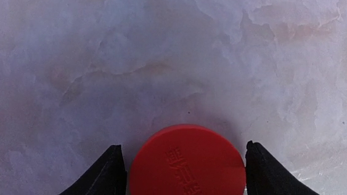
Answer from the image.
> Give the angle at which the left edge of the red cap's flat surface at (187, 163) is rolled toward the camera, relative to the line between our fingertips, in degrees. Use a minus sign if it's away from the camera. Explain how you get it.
Normal (right, down, forward): [-0.01, -0.09, -1.00]
Line between the fingertips: [1.00, -0.02, -0.05]
Result: 2
